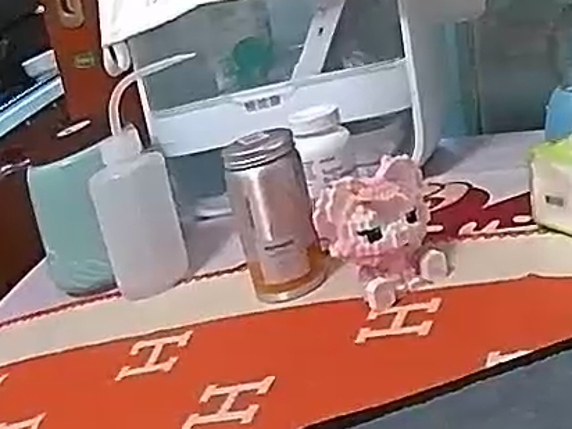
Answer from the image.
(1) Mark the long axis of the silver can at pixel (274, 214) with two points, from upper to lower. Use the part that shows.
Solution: (255, 132) and (295, 296)
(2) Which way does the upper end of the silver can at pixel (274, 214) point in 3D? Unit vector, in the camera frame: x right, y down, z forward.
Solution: (-0.25, -0.93, -0.27)
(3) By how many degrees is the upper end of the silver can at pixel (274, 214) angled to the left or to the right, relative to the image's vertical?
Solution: Left by 14 degrees
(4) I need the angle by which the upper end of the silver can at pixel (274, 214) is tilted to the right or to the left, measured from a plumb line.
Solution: Right by 1 degree
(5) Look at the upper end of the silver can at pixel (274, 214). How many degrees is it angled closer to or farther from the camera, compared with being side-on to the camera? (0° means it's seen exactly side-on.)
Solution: Closer by 16 degrees
